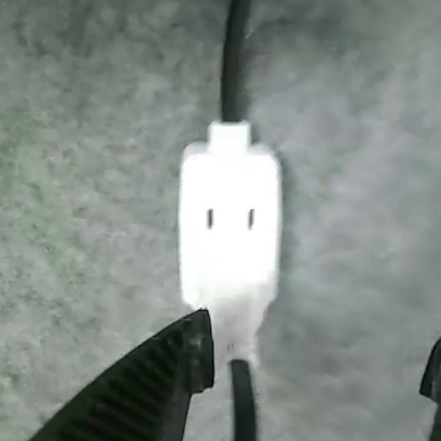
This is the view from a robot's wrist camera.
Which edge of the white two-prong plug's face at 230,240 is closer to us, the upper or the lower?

upper

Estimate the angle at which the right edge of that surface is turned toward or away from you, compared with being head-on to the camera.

away by 3°

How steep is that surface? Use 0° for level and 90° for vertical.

7°

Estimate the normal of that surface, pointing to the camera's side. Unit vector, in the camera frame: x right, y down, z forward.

[0.03, 0.25, -0.97]

